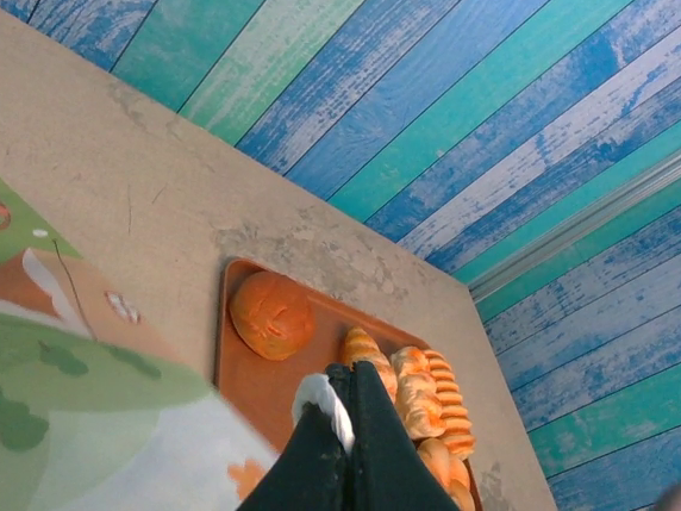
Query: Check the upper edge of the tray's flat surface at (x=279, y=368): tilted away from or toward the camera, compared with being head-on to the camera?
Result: Away
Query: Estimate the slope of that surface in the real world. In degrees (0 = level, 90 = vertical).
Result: 1 deg
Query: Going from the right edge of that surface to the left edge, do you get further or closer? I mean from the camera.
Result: Closer
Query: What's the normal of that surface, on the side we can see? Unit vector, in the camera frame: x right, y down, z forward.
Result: (0.70, -0.53, -0.49)
